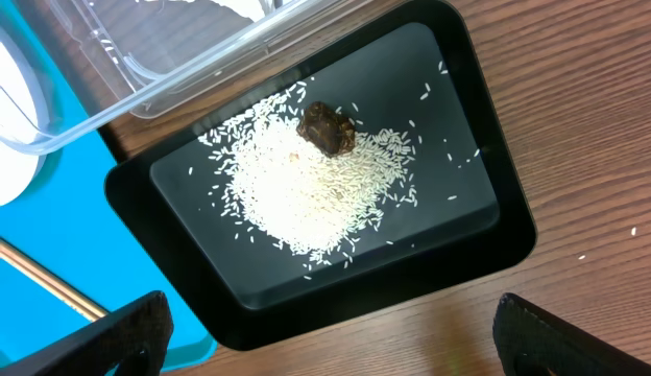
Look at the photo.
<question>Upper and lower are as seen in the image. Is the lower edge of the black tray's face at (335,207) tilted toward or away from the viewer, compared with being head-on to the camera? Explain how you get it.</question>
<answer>Normal (right, down, forward): [-0.12, 0.38, -0.92]
Result: away</answer>
